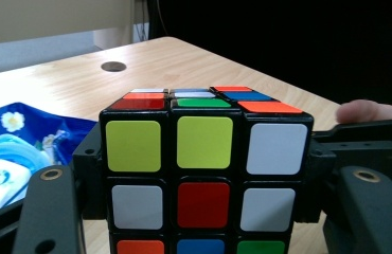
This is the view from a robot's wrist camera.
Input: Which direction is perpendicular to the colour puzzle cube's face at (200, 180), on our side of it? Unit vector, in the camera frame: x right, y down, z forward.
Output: (0.07, 0.25, -0.97)
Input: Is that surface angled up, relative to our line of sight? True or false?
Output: false
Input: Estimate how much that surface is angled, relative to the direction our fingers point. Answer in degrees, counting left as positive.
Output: 3
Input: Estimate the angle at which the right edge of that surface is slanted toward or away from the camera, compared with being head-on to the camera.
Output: 5° away from the camera
